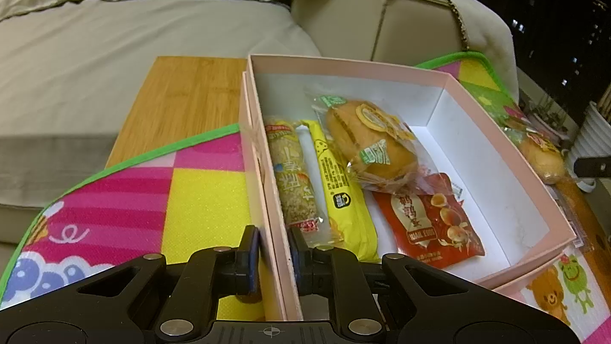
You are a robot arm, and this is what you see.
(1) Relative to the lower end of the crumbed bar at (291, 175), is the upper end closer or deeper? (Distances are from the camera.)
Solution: deeper
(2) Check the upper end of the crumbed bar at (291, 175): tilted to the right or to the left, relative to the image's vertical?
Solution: to the left
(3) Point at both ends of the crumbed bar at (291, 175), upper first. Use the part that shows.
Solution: (278, 116) and (304, 234)
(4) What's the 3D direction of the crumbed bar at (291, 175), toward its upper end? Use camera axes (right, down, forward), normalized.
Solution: x=-0.20, y=-0.74, z=0.64
